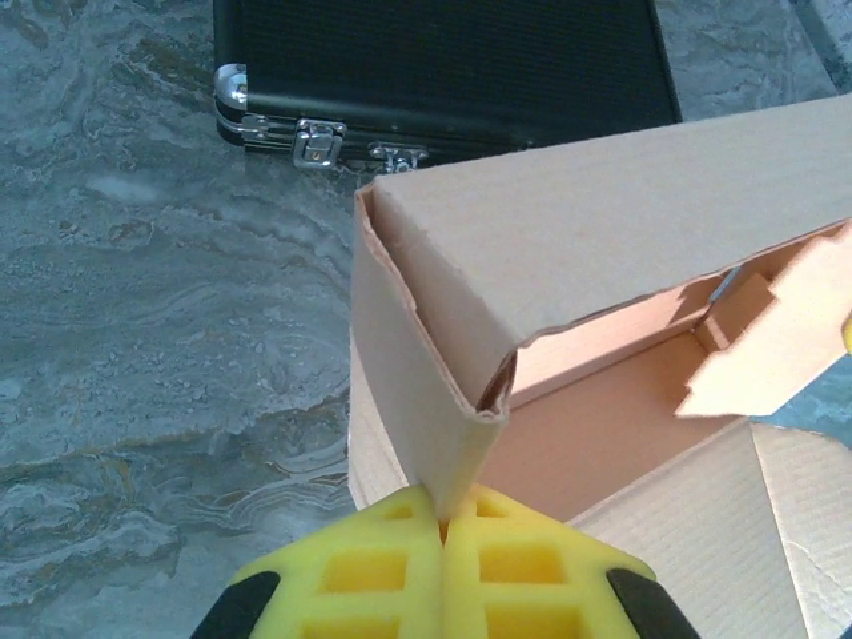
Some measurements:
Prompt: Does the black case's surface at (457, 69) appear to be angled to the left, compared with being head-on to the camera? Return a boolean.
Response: False

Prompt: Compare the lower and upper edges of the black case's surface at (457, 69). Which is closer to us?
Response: Lower

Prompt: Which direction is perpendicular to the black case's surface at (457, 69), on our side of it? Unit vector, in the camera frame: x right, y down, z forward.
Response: (0.34, -0.21, -0.92)

